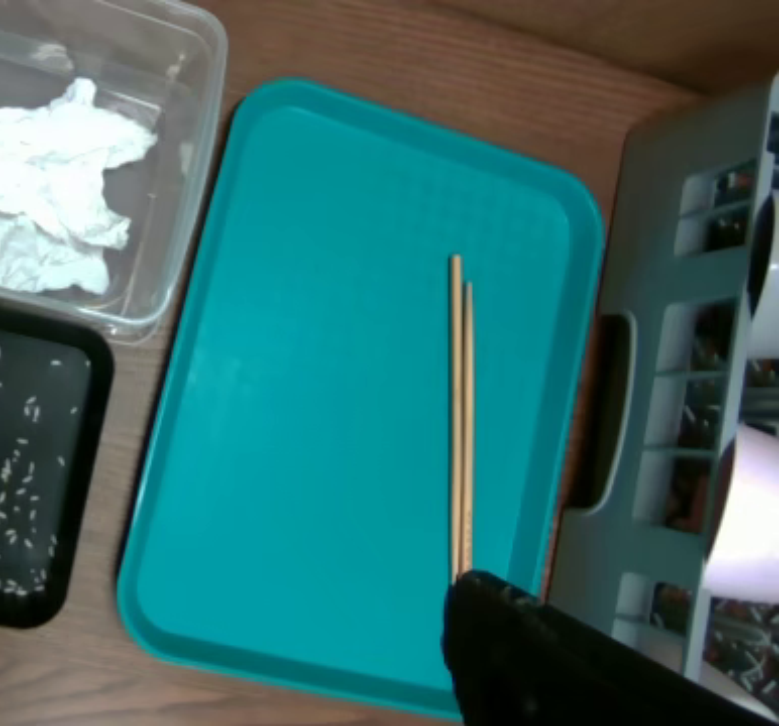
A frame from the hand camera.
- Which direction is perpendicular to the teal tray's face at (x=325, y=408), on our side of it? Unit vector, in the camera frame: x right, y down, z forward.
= x=0.50, y=-0.07, z=-0.86
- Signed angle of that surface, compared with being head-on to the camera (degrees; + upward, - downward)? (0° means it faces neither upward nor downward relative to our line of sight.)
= 0
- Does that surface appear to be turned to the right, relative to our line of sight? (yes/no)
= yes
